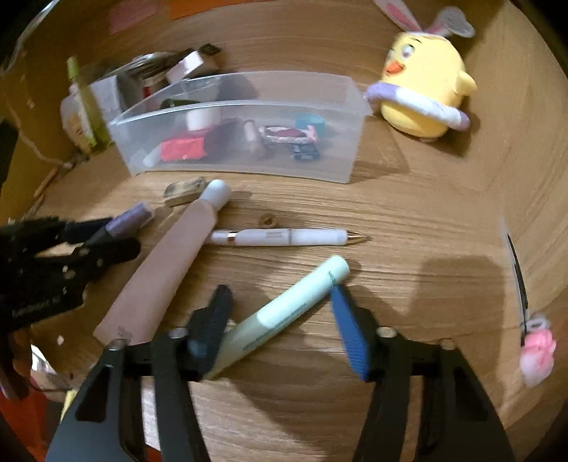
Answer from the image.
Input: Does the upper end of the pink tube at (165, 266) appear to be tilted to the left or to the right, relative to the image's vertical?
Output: To the right
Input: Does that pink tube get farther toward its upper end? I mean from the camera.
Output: Yes
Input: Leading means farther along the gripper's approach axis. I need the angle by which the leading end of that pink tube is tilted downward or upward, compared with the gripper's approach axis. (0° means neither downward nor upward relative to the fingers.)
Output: 35° upward
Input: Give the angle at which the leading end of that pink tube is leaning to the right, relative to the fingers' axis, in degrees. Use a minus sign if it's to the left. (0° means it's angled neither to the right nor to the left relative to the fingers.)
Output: 22
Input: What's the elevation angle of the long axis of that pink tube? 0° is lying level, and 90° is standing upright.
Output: 2°
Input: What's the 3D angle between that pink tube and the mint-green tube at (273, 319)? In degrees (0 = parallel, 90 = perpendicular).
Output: 32°
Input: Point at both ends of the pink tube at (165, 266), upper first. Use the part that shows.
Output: (226, 184) and (115, 353)
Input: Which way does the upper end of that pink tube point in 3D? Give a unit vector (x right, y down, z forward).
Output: x=0.30, y=-0.71, z=0.64
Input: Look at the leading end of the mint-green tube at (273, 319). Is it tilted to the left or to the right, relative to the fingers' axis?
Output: To the right
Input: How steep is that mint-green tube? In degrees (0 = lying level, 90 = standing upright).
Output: 0°
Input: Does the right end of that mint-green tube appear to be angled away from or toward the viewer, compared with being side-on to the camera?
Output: Away from the viewer
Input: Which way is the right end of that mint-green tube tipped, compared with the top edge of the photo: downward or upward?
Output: Upward
